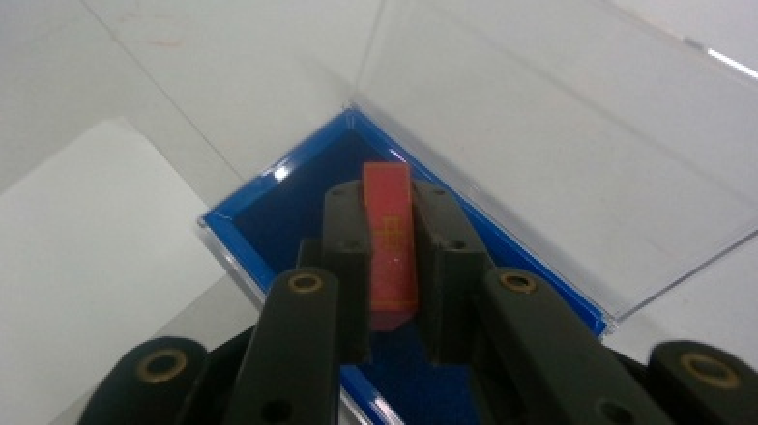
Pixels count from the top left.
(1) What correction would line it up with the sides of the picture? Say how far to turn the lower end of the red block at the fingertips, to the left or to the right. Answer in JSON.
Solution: {"turn": "left", "degrees": 4}
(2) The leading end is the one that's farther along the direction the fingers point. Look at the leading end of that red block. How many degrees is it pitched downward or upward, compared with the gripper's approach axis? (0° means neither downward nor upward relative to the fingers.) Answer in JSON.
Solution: {"direction": "up", "degrees": 43}
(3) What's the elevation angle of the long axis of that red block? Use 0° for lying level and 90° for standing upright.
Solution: 1°.
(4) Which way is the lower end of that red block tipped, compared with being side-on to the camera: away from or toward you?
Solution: Toward.
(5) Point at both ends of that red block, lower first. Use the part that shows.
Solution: (397, 329) and (385, 162)
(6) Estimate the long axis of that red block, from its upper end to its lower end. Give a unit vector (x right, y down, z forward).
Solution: [0.05, 0.90, -0.44]
